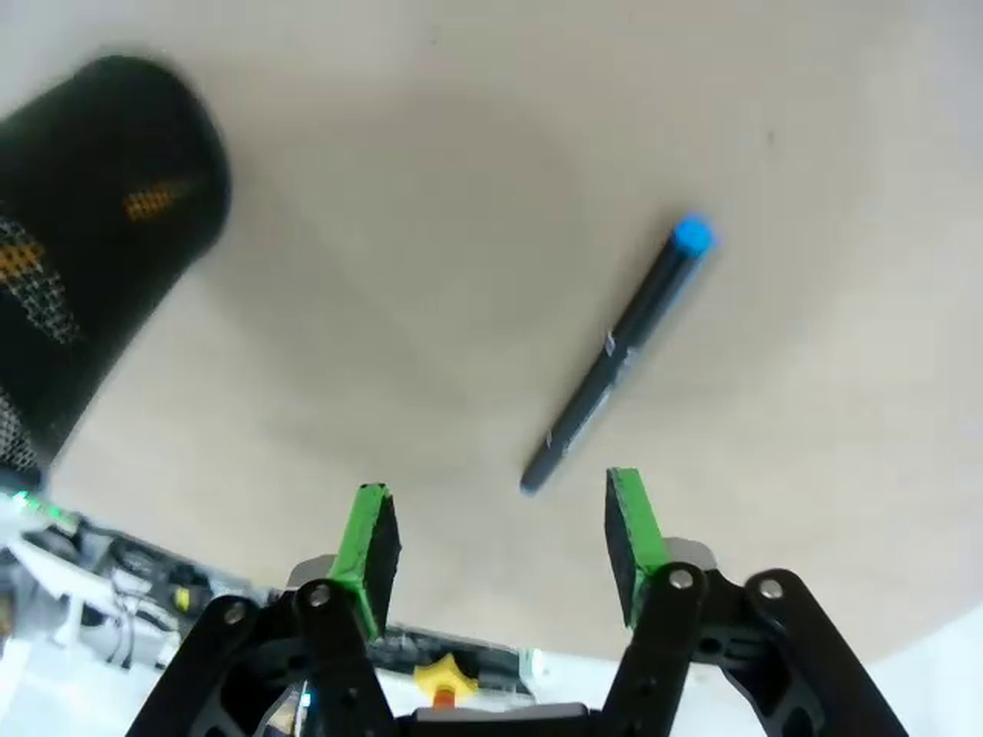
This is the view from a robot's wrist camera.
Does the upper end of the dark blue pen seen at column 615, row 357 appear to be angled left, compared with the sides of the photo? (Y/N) N
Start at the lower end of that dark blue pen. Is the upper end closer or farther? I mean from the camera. closer
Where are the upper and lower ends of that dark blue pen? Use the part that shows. column 702, row 220 and column 524, row 491
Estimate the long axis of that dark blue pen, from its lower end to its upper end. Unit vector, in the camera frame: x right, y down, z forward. [0.30, -0.65, -0.70]
